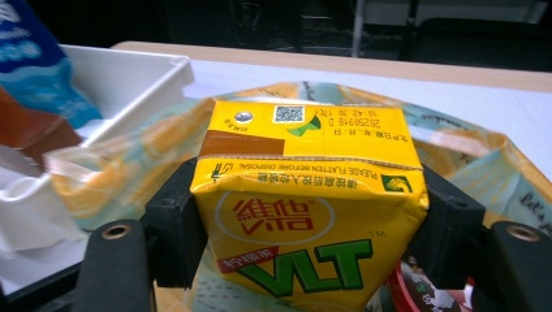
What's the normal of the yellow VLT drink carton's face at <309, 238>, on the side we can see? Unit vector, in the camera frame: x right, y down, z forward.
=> (-0.08, 0.59, -0.81)
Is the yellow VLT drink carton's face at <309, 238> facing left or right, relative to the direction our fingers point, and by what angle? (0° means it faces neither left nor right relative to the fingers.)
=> 5° left
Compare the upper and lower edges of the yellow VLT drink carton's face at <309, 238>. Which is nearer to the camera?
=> the upper edge
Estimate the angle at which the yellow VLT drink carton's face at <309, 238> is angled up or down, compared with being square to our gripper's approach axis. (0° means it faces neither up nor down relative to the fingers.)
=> 18° down
